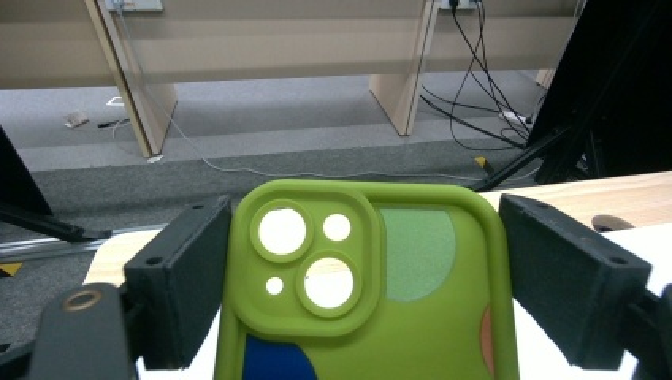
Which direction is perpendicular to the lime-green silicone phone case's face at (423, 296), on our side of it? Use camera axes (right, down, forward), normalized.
(0.01, -0.18, -0.98)
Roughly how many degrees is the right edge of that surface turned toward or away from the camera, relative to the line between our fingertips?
1° away.
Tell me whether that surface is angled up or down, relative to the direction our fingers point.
Up.
